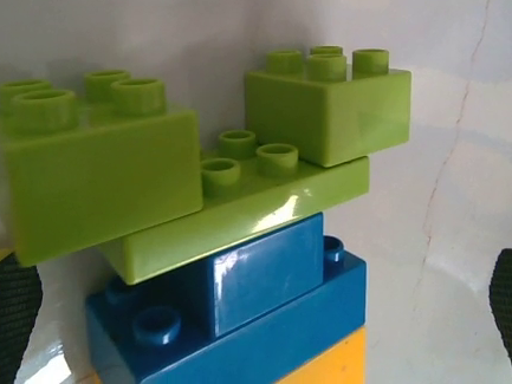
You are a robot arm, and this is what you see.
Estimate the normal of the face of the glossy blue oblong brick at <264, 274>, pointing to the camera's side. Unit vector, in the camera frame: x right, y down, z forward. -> x=0.60, y=0.28, z=-0.75
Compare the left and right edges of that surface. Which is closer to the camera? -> left
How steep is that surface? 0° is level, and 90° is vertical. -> 2°
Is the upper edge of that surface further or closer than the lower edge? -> closer
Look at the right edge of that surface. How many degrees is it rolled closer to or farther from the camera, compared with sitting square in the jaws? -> farther by 38°
